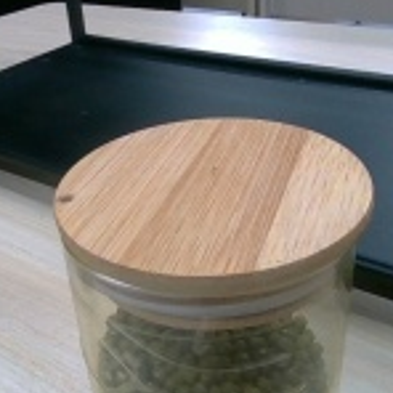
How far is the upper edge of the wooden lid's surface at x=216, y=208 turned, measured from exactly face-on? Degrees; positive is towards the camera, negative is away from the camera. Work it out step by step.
Normal (right, down, forward): (-0.03, -0.85, -0.52)
Result: -57
